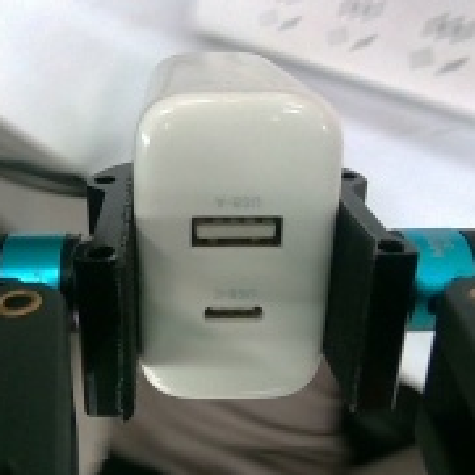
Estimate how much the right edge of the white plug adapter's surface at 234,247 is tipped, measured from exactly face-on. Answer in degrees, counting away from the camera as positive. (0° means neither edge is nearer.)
6
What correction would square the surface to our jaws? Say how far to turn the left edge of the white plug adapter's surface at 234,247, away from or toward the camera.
turn it toward the camera by 2°
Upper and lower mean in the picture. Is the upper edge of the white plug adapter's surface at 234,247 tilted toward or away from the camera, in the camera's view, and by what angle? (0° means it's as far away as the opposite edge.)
toward by 22°
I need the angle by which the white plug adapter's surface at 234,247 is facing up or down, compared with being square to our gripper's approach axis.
down by 1°
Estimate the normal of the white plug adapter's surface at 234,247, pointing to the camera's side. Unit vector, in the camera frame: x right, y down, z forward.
[0.10, 0.36, -0.93]
